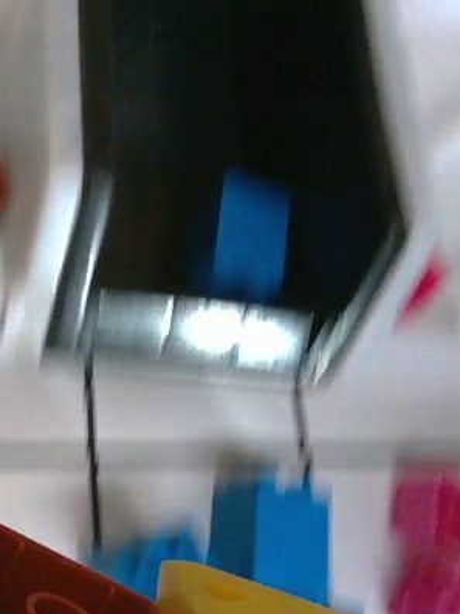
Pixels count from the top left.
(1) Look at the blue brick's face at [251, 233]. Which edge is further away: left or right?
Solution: Right.
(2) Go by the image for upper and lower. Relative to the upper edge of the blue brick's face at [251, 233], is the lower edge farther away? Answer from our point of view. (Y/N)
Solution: N
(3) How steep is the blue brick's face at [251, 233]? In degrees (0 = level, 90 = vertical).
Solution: 2 degrees.
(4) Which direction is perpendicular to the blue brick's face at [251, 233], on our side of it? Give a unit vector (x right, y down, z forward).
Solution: (0.50, -0.35, -0.79)
